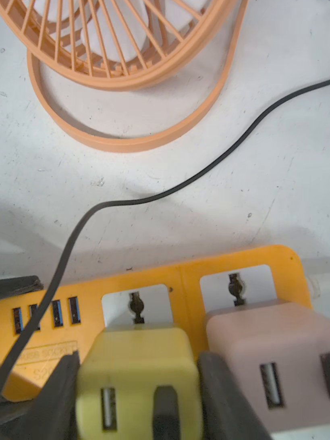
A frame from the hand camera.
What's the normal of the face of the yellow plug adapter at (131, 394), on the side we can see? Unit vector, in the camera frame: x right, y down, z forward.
(0.13, -0.18, -0.98)

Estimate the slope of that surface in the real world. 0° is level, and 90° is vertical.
6 deg

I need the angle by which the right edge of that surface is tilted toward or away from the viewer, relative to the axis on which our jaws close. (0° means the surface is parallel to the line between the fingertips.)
3 deg toward

